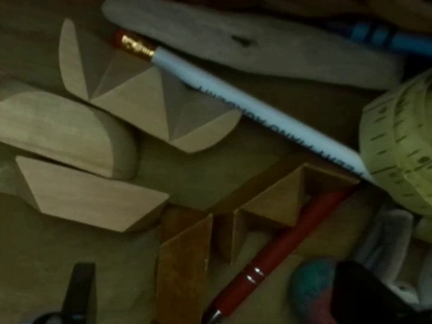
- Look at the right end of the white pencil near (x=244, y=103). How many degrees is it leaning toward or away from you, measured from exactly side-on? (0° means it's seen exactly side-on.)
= away by 6°
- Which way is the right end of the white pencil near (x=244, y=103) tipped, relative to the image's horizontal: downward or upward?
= down
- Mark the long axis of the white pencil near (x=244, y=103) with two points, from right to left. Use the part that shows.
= (x=378, y=177) and (x=118, y=32)
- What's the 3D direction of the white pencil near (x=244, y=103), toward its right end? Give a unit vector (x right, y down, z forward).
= [0.86, 0.49, 0.10]
